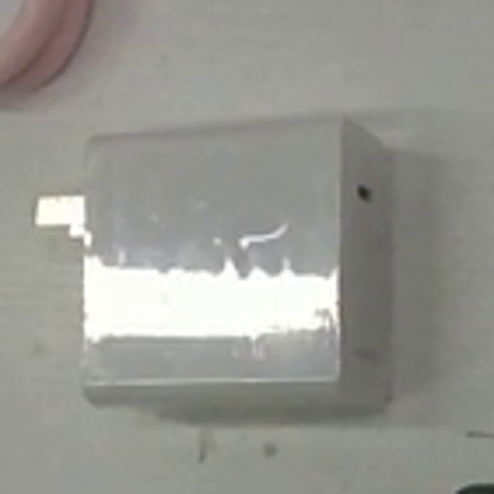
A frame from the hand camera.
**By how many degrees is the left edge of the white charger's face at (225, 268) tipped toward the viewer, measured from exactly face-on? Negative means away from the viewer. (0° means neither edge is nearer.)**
-25

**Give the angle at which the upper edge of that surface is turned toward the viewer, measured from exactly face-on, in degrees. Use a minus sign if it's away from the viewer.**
-10

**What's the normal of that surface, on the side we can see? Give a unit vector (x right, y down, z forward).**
[-0.41, -0.17, -0.90]

